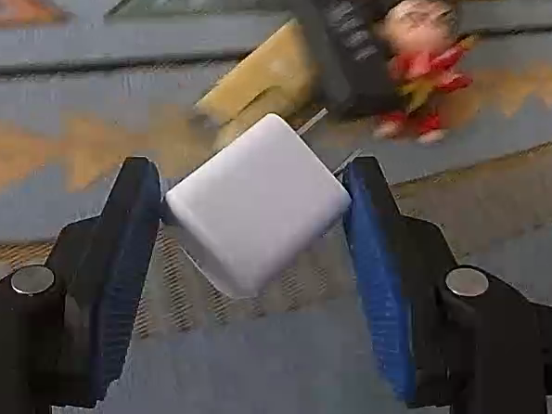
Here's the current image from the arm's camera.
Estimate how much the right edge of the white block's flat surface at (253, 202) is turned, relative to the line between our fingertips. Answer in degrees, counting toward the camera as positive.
-5
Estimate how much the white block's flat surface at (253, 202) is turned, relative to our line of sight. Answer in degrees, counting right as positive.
6
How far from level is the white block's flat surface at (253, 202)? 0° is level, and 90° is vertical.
13°
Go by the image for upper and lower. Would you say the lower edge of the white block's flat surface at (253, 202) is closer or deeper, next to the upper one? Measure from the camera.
closer
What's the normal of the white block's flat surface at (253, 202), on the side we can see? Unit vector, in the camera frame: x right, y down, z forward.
x=0.14, y=-0.24, z=-0.96
